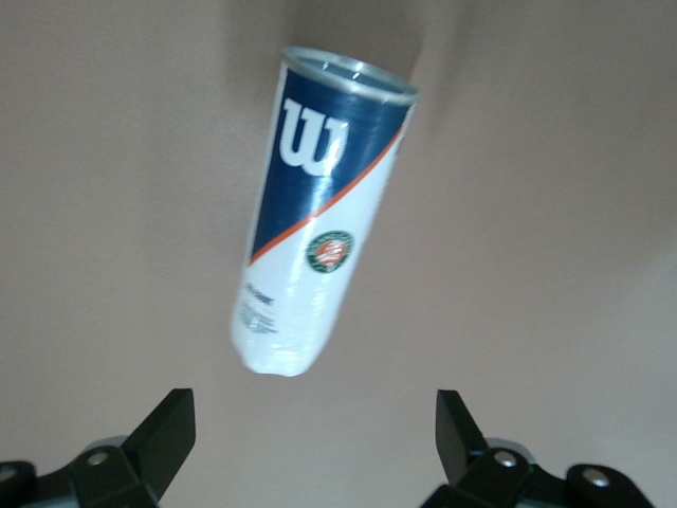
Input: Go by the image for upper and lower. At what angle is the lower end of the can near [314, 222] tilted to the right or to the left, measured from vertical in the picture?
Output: 17 degrees left
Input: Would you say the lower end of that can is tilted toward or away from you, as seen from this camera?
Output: away
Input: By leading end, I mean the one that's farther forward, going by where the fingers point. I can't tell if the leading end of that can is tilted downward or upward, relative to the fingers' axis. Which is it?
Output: down
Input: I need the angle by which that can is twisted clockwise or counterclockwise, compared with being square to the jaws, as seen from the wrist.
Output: 21 degrees CW
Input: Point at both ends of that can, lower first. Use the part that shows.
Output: [267, 374] and [364, 62]
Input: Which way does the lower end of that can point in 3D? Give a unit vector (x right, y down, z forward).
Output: (-0.29, 0.81, 0.51)
